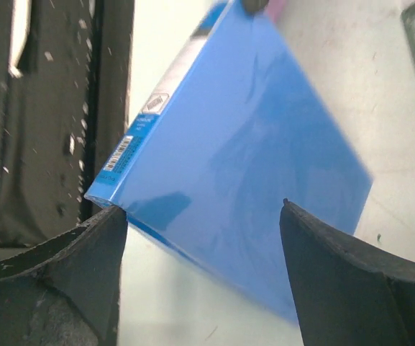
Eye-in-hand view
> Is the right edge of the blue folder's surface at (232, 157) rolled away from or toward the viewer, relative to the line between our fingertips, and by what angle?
40° away from the viewer
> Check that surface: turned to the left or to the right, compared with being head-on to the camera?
To the right
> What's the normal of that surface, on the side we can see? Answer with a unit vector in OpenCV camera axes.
(0.65, 0.01, -0.76)
